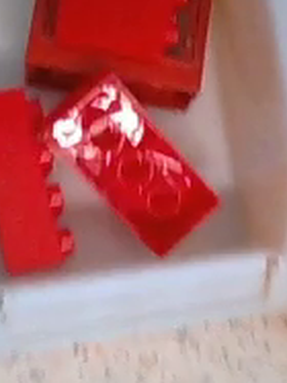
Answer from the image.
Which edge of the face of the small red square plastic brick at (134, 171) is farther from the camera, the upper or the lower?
Lower
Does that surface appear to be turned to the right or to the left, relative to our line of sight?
Right
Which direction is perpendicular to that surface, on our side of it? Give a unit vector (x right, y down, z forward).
[0.15, 0.21, -0.97]
